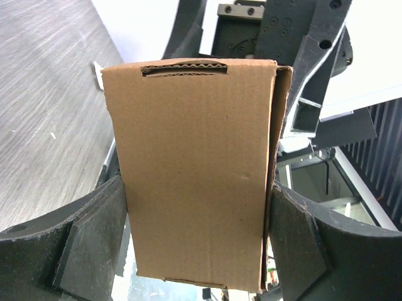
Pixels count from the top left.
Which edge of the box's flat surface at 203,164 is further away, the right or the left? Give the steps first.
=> Normal (right, down, forward): [-0.14, 0.34, -0.93]
Result: left
